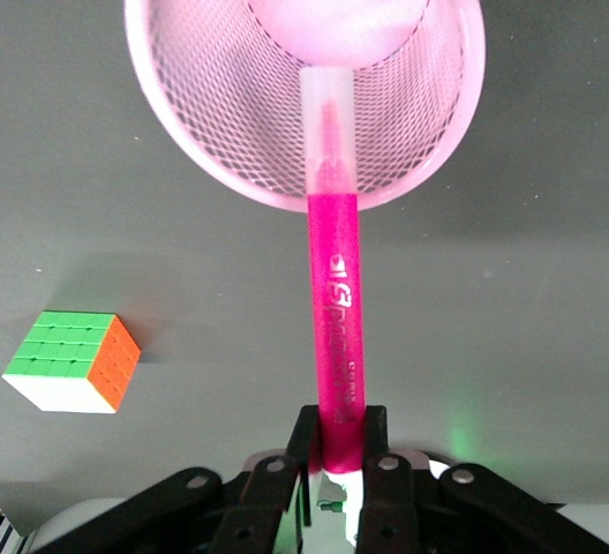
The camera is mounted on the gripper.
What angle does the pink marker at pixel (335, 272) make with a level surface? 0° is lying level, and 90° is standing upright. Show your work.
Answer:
Ends: upper (325, 67); lower (346, 472)
Axis, lower to upper (right, down, forward): (-0.06, -0.98, -0.19)
Up: (-0.12, 0.75, -0.65)
Result: 37 degrees
